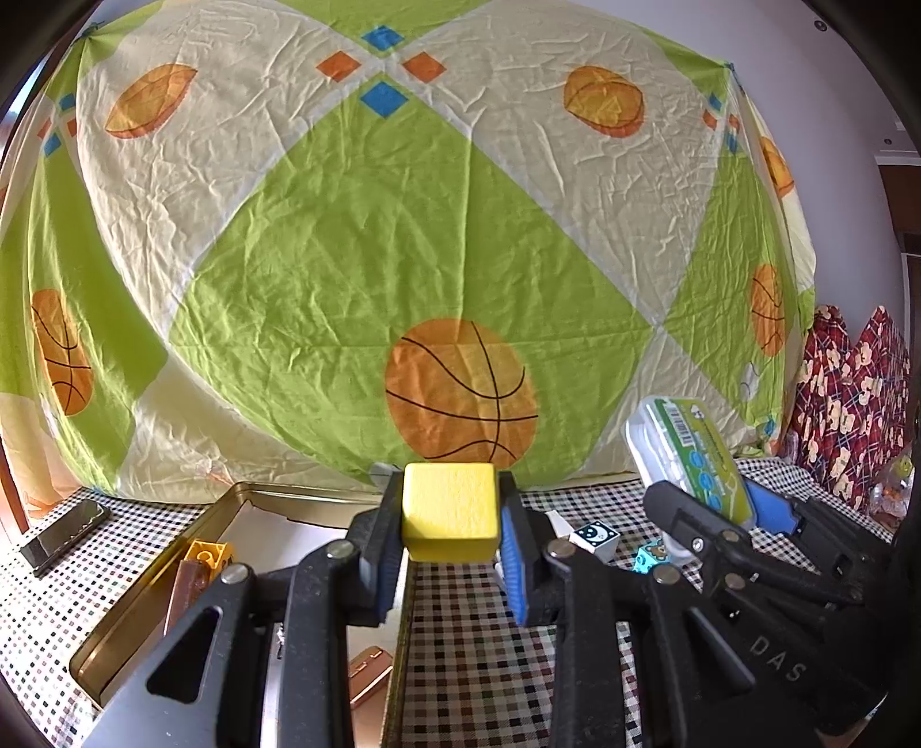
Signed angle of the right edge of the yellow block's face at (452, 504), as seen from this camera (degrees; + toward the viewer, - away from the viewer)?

1

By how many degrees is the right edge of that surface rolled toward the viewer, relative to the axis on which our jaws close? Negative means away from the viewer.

2

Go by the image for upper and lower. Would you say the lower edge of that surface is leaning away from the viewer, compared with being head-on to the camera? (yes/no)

no

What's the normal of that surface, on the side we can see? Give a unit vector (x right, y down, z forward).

x=-0.01, y=-0.64, z=-0.77

